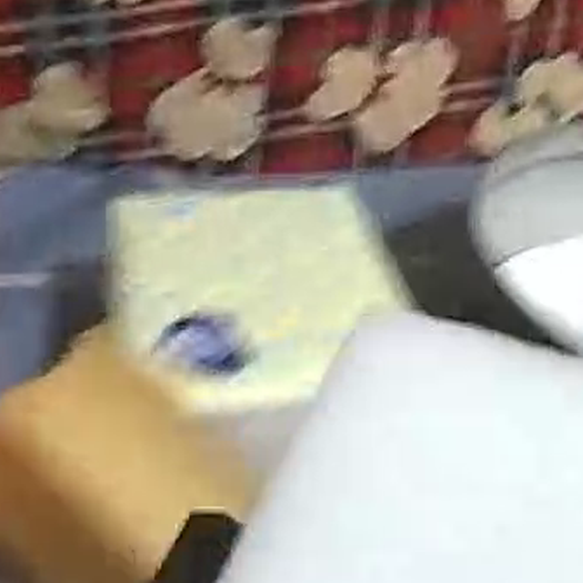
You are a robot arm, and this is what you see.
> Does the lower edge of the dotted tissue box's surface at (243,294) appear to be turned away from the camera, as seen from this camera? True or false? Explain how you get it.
Normal (right, down, forward): (0.05, -0.85, -0.53)
Result: False
